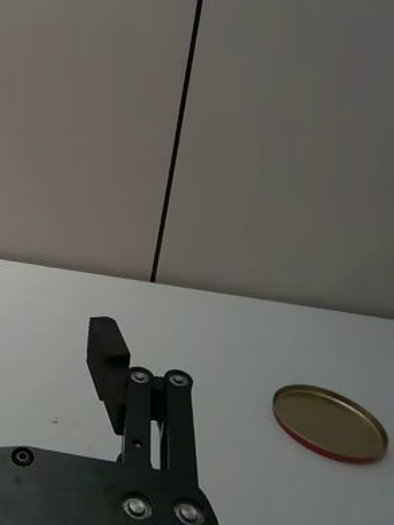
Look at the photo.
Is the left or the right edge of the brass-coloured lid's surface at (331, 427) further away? Right.
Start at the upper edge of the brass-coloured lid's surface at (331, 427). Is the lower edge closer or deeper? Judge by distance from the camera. Closer.
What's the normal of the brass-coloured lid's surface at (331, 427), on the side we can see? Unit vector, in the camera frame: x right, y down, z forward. (0.18, -0.80, -0.58)
